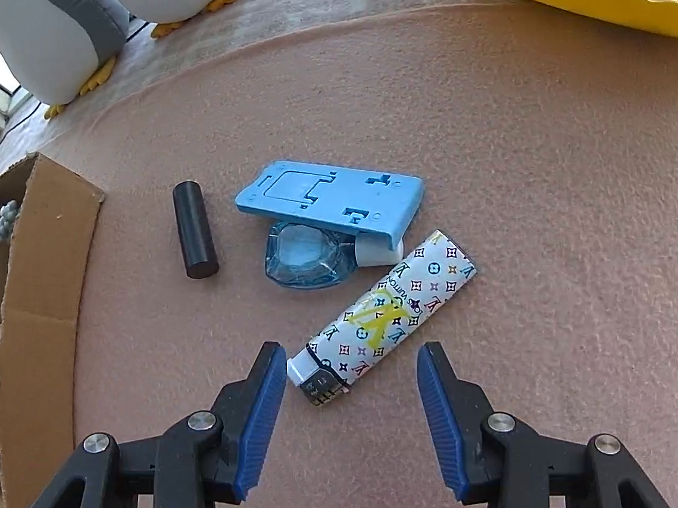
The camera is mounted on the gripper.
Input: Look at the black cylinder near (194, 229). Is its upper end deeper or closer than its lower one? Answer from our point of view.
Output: Deeper
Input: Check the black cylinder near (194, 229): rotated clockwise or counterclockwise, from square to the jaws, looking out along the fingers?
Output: CCW
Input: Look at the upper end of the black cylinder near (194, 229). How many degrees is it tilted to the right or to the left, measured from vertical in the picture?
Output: 11° left
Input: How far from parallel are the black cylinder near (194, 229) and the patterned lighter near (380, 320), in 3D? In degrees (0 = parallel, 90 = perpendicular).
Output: 74°
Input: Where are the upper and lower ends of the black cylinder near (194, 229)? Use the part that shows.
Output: (185, 181) and (204, 277)
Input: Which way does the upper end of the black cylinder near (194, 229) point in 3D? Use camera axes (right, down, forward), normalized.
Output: x=-0.35, y=-0.85, z=0.40
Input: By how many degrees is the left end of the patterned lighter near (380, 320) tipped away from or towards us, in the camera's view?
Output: 6° away
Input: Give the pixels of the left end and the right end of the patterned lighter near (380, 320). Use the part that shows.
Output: (298, 389) and (459, 248)
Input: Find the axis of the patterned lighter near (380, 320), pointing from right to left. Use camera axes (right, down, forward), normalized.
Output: x=-0.74, y=0.67, z=0.06
